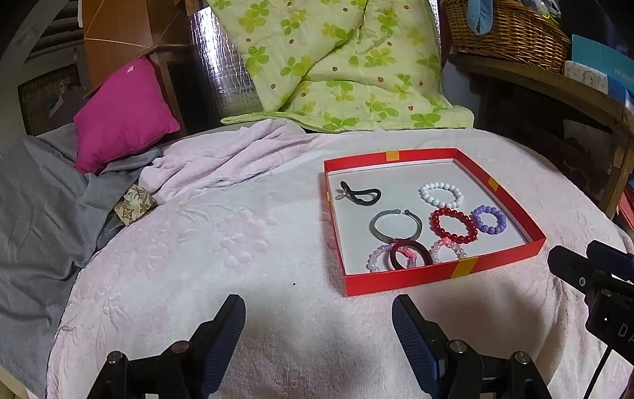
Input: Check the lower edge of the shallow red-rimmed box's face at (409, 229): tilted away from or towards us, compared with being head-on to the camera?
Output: towards
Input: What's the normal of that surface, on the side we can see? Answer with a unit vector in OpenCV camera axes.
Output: (-0.15, -0.83, -0.53)
